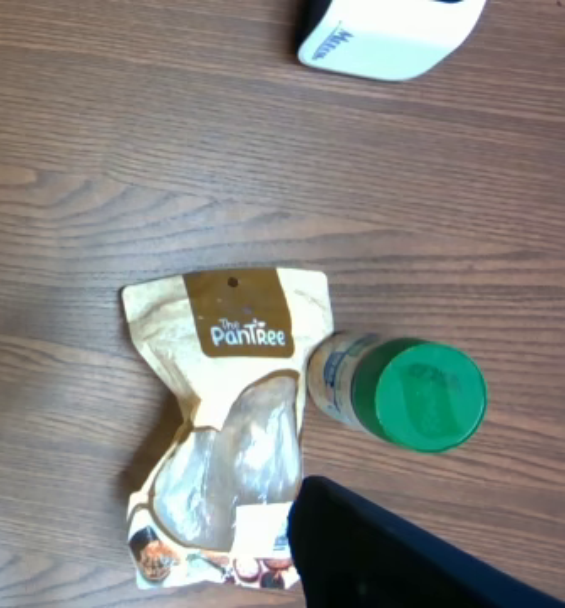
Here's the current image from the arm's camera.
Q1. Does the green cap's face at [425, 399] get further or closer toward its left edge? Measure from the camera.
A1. Closer.

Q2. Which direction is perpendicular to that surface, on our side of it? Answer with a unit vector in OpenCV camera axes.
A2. x=0.41, y=0.02, z=-0.91

